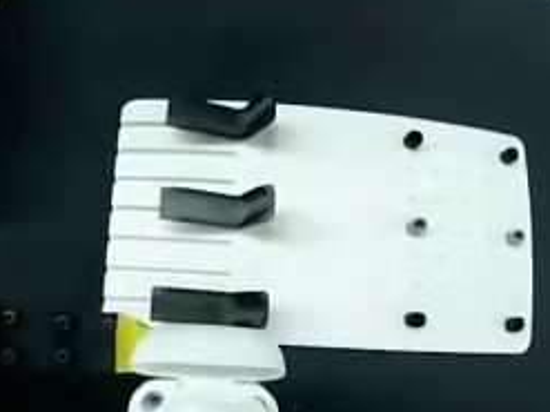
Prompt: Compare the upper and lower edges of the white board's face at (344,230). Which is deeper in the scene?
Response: The upper edge

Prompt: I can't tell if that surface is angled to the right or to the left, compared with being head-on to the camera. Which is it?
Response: To the right

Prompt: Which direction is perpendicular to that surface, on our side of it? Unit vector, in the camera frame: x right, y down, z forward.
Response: (0.07, -0.23, -0.97)

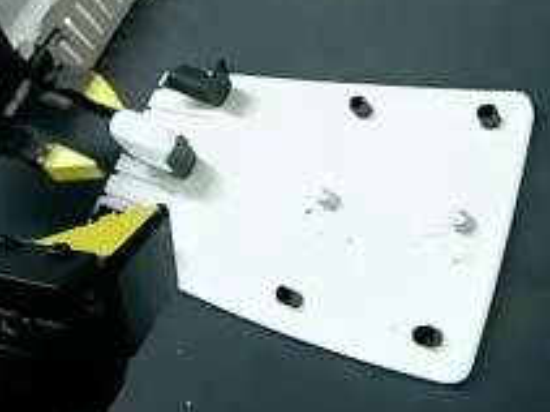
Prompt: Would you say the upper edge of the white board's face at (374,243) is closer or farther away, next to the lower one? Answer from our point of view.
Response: Farther away

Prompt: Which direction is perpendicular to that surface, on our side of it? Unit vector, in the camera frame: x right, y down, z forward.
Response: (-0.52, -0.37, -0.77)

